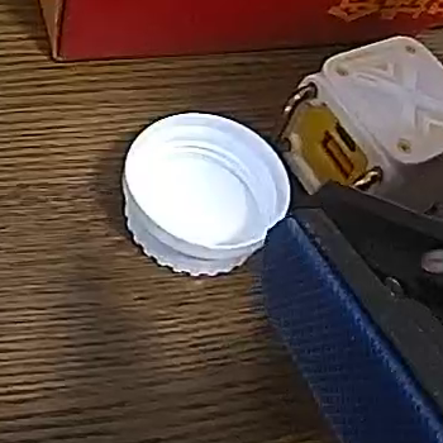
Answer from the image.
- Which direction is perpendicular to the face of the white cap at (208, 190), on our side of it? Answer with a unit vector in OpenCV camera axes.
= x=0.30, y=-0.52, z=-0.80
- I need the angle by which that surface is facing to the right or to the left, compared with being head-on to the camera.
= 20 degrees right
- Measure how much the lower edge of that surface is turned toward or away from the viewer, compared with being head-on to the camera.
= 35 degrees toward
